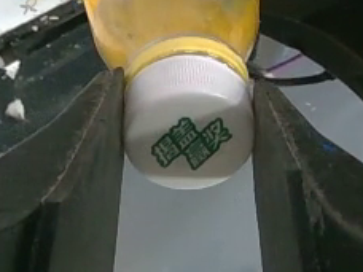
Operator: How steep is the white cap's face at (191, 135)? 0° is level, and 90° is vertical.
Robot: 47 deg
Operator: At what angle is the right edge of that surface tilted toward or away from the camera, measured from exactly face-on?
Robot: 3 deg away
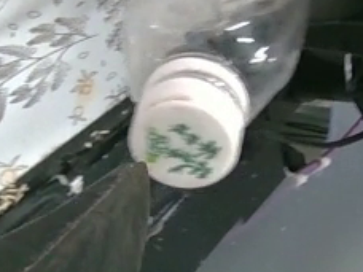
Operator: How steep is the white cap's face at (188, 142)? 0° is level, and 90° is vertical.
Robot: 60 deg
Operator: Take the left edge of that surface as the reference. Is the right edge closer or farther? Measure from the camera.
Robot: closer
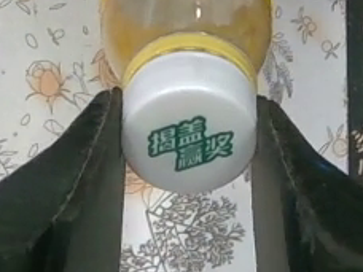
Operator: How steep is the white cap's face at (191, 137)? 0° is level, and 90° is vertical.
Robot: 36 deg
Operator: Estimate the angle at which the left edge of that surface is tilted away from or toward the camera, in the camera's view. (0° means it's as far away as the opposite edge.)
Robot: 2 deg toward
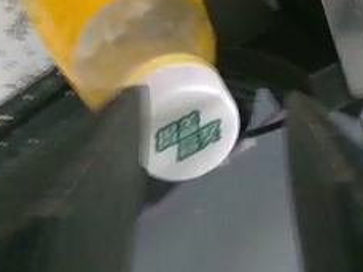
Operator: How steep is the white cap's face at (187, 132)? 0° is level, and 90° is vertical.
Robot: 34 deg
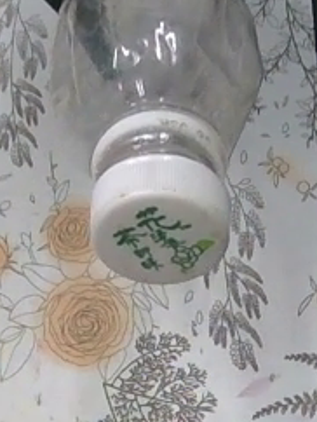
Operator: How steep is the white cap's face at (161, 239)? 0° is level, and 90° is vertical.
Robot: 65 deg
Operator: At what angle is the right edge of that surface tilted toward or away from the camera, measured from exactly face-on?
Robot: 2 deg toward
